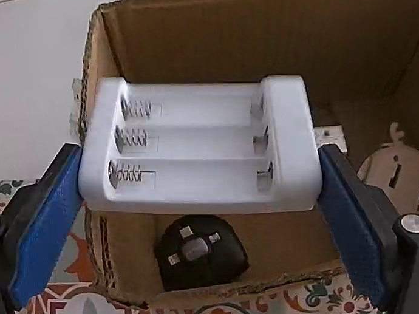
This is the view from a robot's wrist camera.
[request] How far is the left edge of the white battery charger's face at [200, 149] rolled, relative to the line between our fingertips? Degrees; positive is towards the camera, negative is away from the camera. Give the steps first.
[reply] Normal (right, down, forward): [0.00, -0.41, -0.91]
Line between the fingertips: [1.00, 0.00, 0.04]
Result: -2
